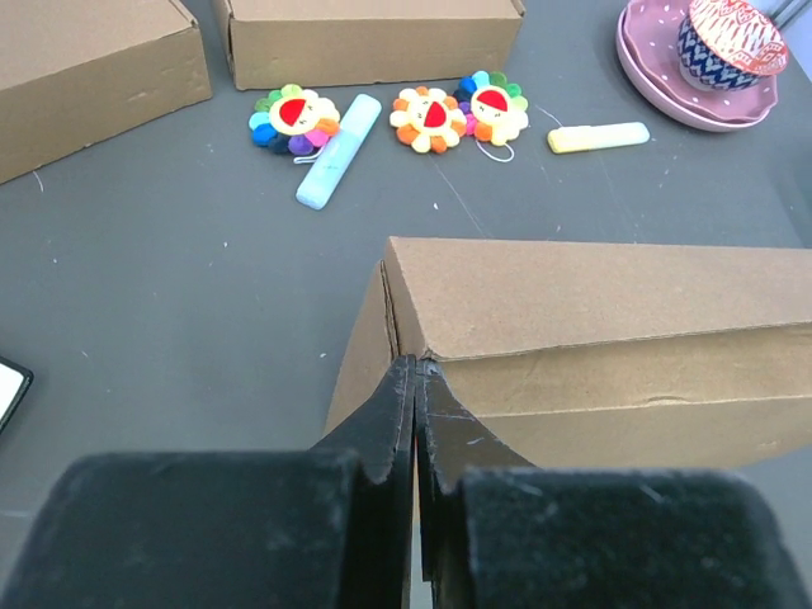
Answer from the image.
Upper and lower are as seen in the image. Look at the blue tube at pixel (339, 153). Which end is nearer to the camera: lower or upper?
the lower end
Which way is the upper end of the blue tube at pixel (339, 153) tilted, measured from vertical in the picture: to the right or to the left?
to the right
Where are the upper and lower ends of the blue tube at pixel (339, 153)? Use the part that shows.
(373, 98) and (305, 206)
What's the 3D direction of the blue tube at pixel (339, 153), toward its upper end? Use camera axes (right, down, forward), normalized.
[0.37, -0.83, 0.42]
